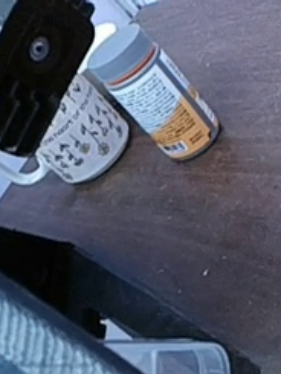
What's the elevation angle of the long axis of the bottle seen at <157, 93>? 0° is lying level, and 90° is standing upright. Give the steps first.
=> Ends: upper <110, 37>; lower <202, 152>
Axis, lower to upper (right, down, forward): (-0.57, -0.65, -0.50)
Up: (-0.58, -0.63, -0.52)
Result: 88°.
